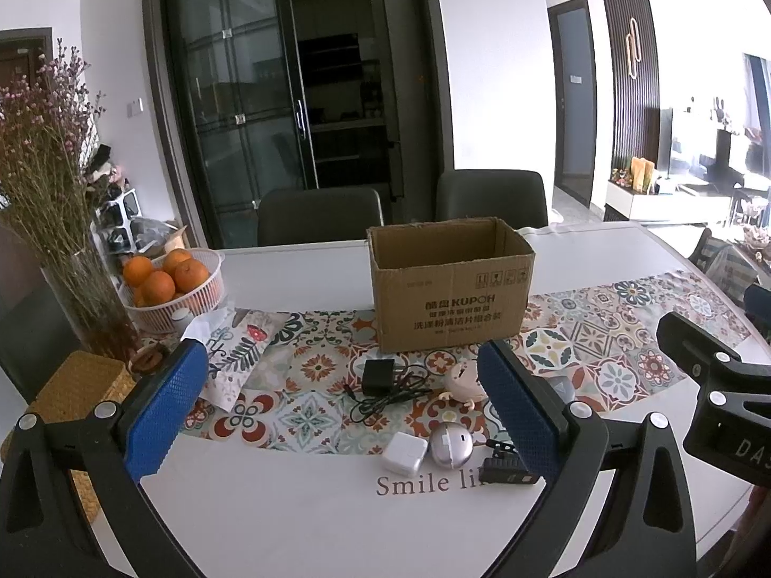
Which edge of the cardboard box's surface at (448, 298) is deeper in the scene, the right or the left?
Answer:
Right
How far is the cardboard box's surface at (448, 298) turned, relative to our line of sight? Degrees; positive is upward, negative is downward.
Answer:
-37
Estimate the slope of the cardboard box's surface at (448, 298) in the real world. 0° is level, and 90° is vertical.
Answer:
90°
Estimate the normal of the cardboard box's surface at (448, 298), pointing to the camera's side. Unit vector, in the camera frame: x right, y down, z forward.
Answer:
x=0.07, y=0.56, z=-0.83
